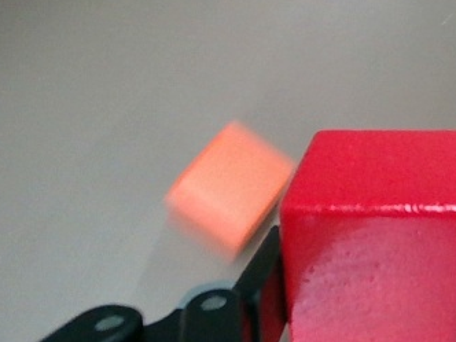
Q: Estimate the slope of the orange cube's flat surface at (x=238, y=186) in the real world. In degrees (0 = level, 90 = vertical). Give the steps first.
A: Normal (right, down, forward): (0.06, -0.33, -0.94)
Up: (0.05, -0.32, -0.95)
Result: 1°
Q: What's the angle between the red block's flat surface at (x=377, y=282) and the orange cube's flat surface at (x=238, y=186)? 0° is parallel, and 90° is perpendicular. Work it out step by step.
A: Normal (right, down, forward): (-0.32, 0.40, -0.86)
Other normal: (0.06, -0.33, -0.94)
Result: 49°
